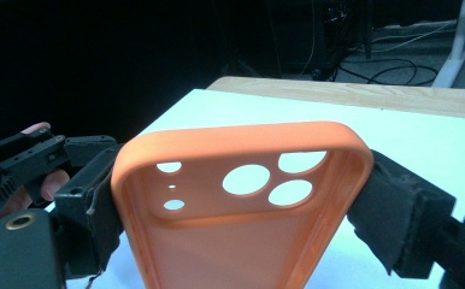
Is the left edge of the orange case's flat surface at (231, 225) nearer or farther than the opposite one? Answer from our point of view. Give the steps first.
Normal (right, down, forward): (0.14, 0.55, -0.82)
Result: nearer
